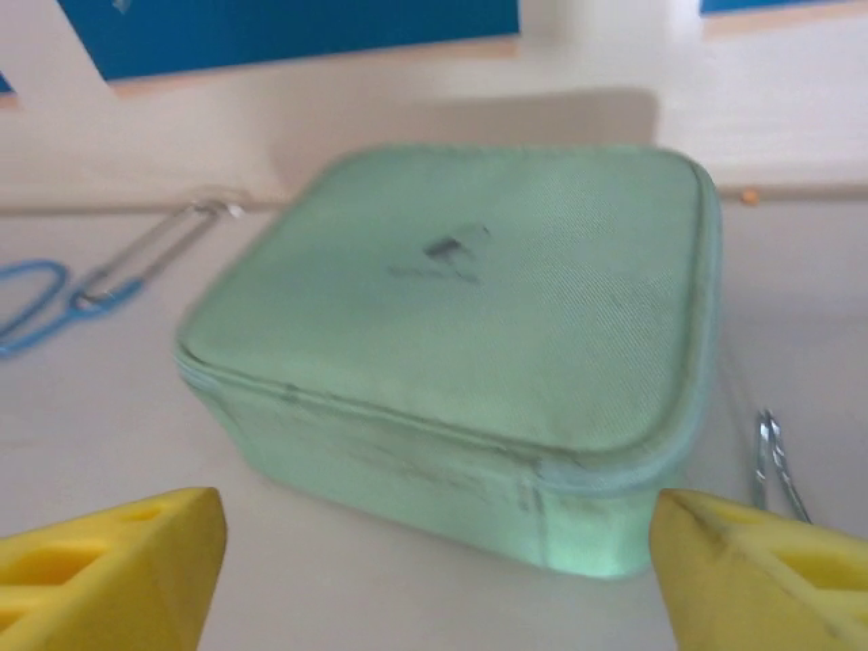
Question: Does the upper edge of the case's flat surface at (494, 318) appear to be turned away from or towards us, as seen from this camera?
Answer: away from us

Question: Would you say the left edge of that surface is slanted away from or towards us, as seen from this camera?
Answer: away from us

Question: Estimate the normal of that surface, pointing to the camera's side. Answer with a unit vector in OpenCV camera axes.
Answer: x=-0.20, y=-0.69, z=-0.69

